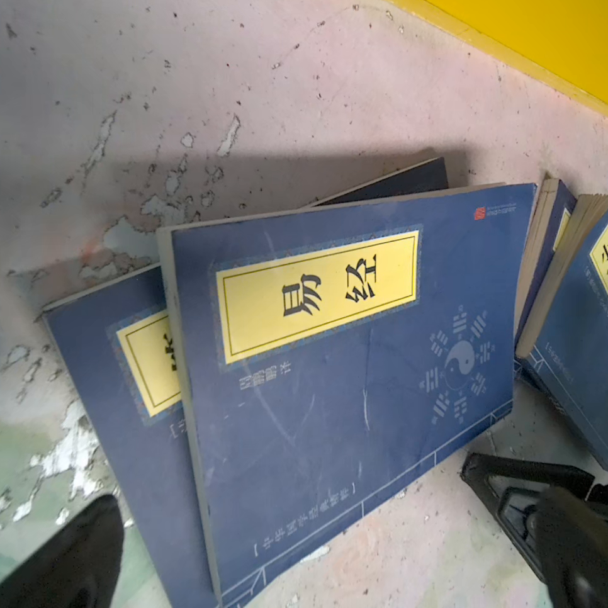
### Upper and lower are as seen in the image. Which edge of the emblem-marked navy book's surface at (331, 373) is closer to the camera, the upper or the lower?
The upper edge.

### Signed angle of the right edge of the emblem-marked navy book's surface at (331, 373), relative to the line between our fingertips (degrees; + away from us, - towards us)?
34

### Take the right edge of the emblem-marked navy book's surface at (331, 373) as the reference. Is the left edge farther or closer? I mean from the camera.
Closer.

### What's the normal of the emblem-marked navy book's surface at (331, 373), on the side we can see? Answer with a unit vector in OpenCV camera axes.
(0.53, 0.22, -0.82)

